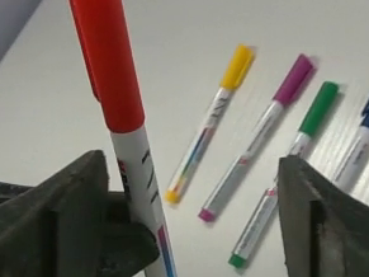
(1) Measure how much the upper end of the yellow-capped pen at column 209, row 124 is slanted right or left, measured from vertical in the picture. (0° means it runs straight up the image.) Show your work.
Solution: Ends: upper column 248, row 46; lower column 170, row 202
Result: 27 deg right
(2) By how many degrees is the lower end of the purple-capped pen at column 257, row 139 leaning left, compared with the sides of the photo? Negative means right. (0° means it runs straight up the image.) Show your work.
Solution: Ends: lower column 205, row 221; upper column 308, row 58
Result: 33
